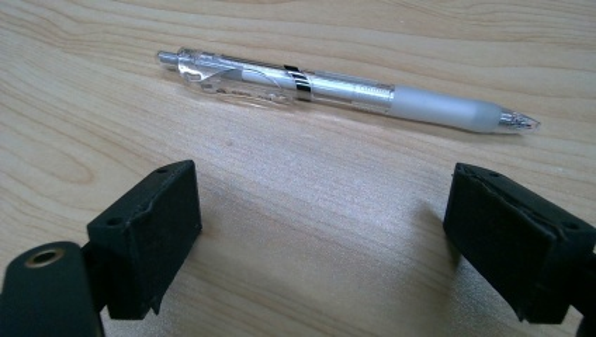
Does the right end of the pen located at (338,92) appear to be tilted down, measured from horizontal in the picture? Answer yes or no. Yes.
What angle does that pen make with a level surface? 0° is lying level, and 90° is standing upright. 1 deg.
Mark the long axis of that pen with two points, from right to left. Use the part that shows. (539,124) and (157,65)
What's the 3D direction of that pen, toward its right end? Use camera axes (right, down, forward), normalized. (0.98, 0.18, -0.10)
